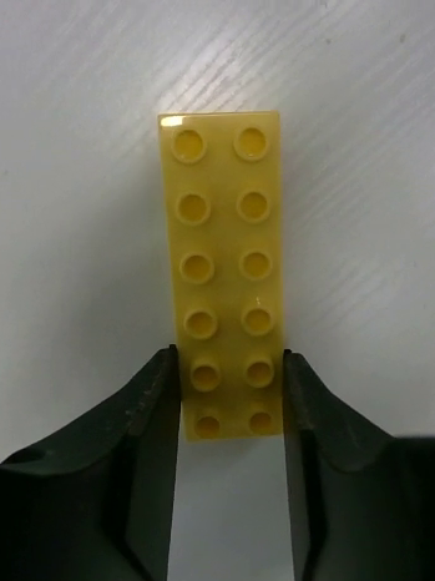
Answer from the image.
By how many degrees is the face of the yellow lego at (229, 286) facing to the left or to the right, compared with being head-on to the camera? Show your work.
Normal (right, down, forward): x=0.02, y=0.26, z=-0.97
Result: To the right by 2 deg.
